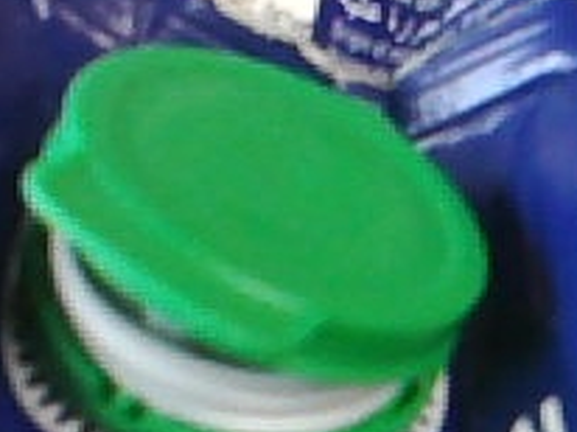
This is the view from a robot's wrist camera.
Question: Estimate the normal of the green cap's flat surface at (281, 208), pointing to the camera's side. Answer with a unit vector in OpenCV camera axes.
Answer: x=0.37, y=-0.73, z=-0.58

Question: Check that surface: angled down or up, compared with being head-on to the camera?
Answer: Up.

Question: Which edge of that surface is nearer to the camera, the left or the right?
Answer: Left.

